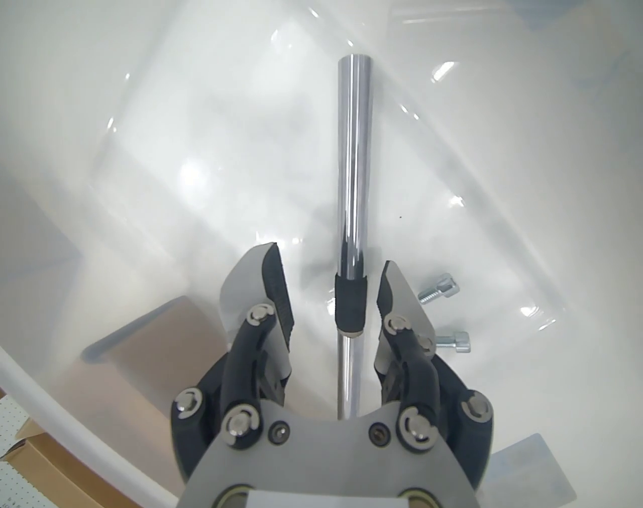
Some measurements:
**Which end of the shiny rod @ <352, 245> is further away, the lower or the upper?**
lower

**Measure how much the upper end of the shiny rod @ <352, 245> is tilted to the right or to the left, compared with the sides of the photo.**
right by 1 degree

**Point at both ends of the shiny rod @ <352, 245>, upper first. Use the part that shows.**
<354, 53> and <348, 419>

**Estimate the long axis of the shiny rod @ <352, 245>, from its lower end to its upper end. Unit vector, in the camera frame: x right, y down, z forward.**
x=-0.03, y=-0.96, z=-0.28

